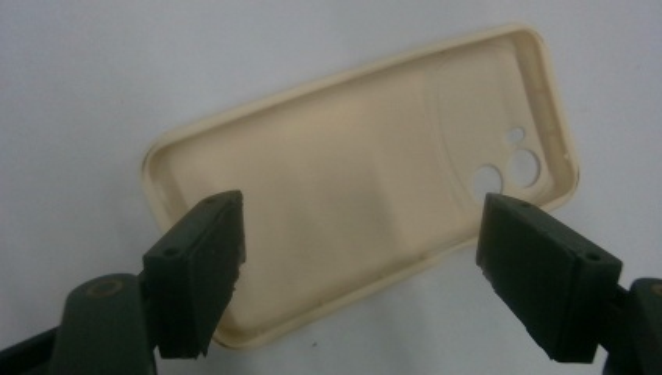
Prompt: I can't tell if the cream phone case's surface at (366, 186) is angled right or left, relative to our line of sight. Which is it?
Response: right

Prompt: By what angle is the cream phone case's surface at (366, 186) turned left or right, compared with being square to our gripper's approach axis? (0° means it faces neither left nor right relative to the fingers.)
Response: right by 14°

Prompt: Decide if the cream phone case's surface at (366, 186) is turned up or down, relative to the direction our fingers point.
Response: up

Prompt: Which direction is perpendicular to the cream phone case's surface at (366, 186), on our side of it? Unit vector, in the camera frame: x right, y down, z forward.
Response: (0.24, -0.01, -0.97)

